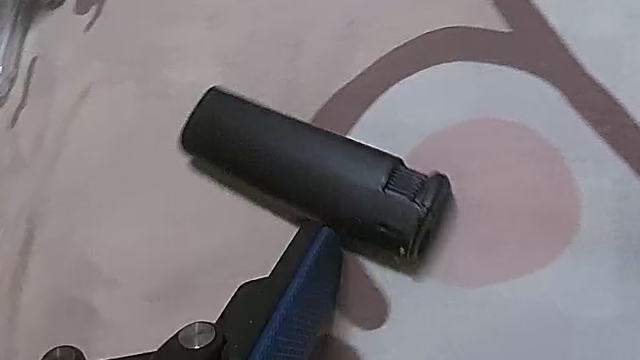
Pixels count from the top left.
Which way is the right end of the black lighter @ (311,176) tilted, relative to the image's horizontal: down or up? down
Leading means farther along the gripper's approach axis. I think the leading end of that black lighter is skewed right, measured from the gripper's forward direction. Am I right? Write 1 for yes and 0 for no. 0
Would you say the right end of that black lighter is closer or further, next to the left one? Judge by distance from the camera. closer
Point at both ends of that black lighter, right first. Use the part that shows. (439,232) and (188,114)
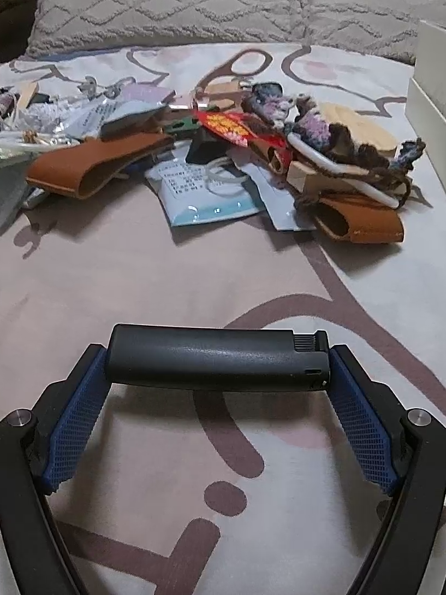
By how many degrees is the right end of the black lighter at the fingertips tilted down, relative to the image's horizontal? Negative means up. 2
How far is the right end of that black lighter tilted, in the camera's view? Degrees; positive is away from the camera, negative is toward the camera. -4
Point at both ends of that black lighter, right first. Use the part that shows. (330,361) and (106,353)
